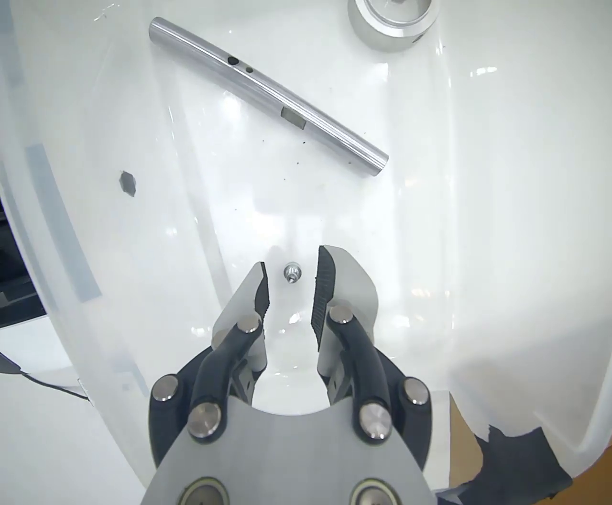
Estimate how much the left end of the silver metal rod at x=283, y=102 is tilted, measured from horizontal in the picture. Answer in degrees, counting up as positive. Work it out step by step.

Ends: left x=150, y=23; right x=383, y=167
Result: 32

